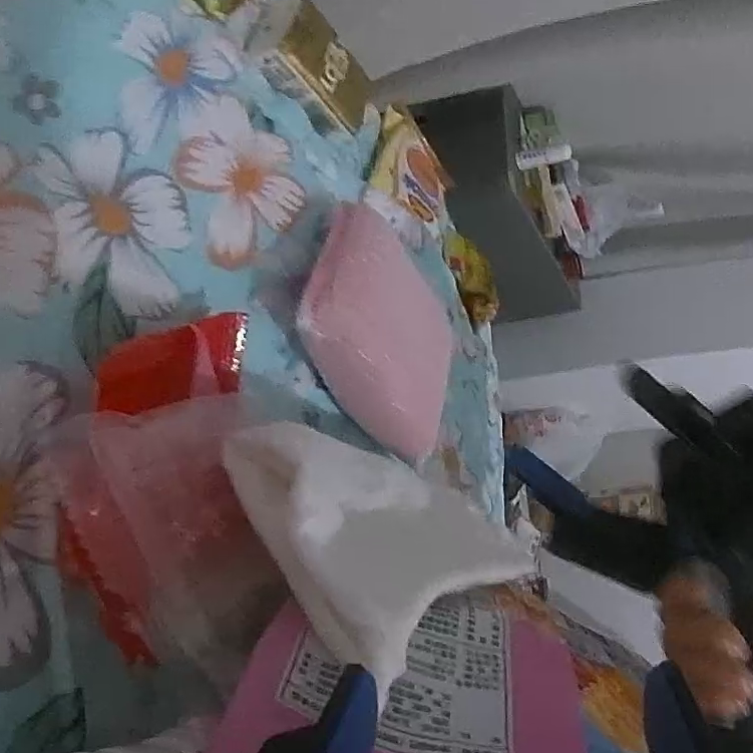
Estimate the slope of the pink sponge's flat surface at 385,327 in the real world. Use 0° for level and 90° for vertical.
2°
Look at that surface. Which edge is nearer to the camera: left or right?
the left edge
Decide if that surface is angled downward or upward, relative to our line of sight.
upward
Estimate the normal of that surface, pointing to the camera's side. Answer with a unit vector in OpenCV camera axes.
(0.85, -0.23, -0.48)
